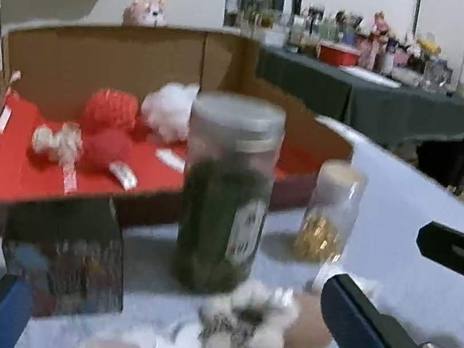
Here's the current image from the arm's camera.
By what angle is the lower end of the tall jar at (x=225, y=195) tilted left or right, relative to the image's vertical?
12 degrees left
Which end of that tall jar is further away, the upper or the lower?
the lower end
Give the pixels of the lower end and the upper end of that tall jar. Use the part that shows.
(x=203, y=293) and (x=245, y=96)
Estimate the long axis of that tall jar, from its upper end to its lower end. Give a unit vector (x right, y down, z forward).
x=-0.19, y=0.89, z=0.41
